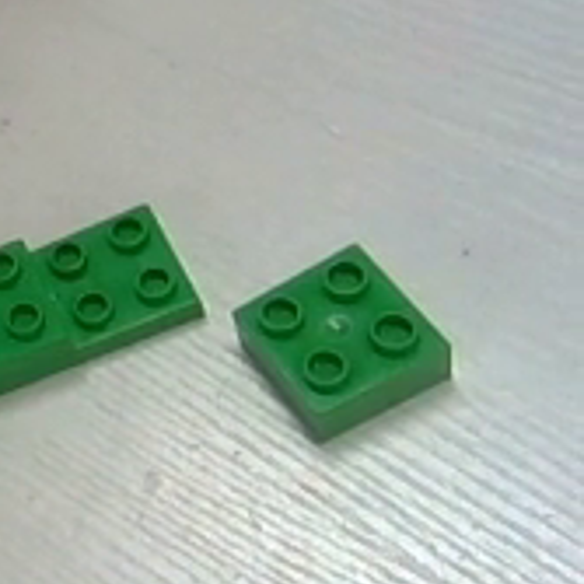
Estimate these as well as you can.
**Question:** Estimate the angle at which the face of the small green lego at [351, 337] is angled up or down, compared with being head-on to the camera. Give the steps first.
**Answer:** Normal (right, down, forward): x=-0.07, y=-0.38, z=-0.92
Result: 21 deg up.

